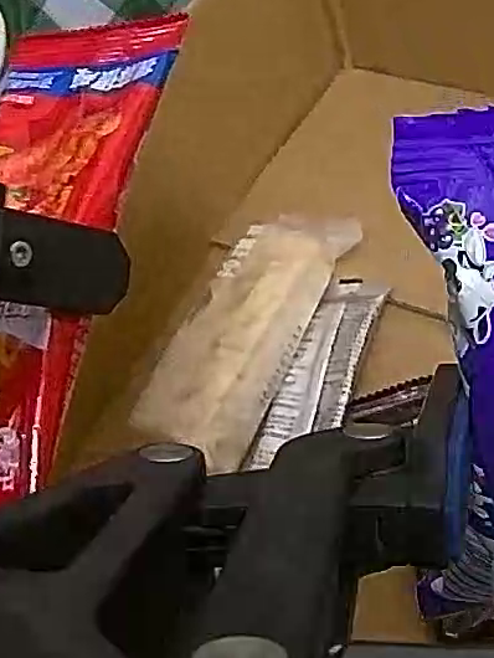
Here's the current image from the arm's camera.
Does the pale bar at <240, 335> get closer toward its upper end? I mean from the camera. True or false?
false
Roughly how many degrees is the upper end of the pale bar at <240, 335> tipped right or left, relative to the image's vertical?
32 degrees right
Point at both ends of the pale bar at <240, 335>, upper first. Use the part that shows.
<326, 199> and <157, 472>
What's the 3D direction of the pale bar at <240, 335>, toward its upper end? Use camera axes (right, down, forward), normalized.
x=0.48, y=-0.76, z=0.45
